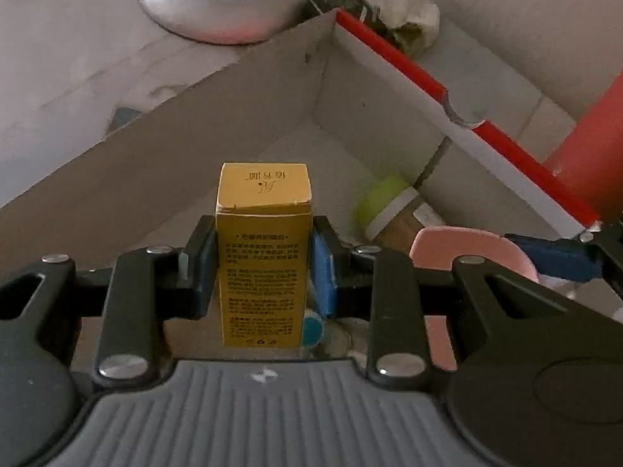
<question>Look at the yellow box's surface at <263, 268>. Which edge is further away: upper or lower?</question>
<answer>Lower</answer>
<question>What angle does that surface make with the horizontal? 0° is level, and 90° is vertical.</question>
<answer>52°</answer>
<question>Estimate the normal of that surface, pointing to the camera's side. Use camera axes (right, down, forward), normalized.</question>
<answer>x=0.08, y=0.47, z=-0.88</answer>
